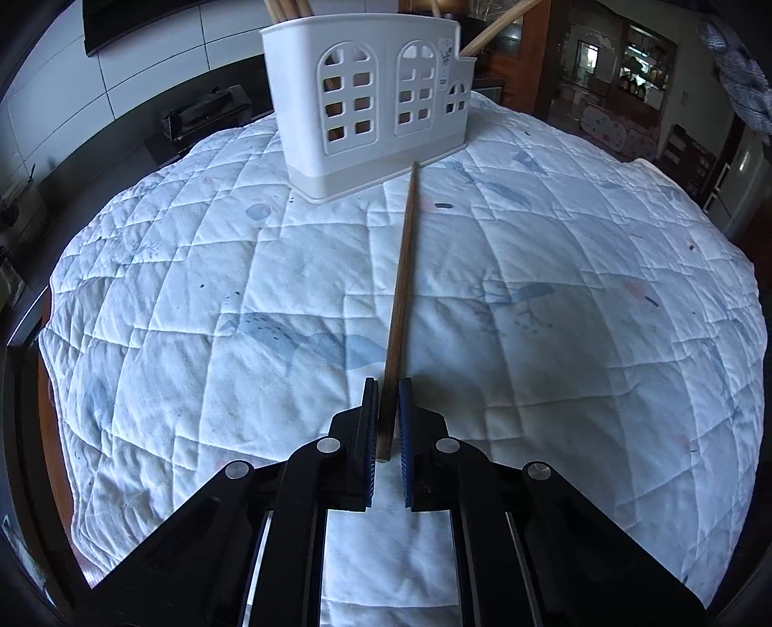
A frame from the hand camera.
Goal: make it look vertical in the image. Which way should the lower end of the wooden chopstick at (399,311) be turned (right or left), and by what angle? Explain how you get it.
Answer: Ends: lower (381,461); upper (415,162)
Result: turn it right by 7°
